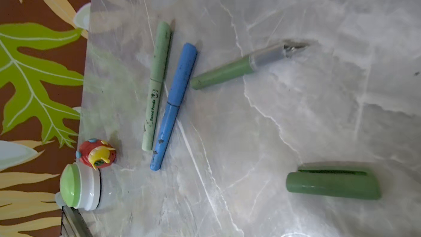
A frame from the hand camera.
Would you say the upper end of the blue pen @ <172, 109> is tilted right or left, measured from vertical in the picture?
right
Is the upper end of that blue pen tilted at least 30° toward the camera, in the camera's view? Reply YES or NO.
NO
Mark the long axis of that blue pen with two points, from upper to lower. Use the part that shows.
<192, 44> and <153, 170>
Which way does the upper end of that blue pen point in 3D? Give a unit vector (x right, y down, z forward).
(0.38, -0.89, -0.27)
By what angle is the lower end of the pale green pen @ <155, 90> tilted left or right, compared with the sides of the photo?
9° left
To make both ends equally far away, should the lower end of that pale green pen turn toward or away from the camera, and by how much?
turn it 3° toward the camera
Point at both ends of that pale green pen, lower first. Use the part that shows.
<146, 151> and <165, 22>
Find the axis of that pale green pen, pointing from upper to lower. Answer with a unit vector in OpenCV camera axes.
(-0.26, 0.96, 0.09)
